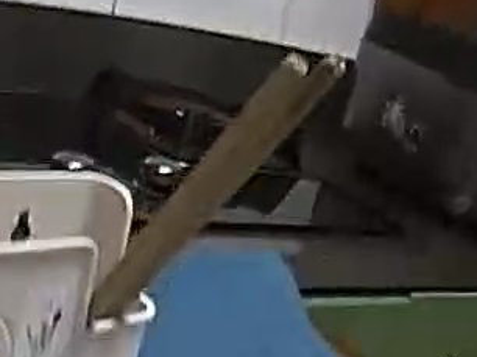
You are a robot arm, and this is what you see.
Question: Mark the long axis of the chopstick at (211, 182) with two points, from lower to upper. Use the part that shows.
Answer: (91, 319) and (329, 45)

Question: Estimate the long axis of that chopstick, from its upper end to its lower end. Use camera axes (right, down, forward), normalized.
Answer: x=-0.58, y=0.64, z=0.51

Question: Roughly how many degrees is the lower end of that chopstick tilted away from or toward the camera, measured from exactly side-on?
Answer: 33 deg away

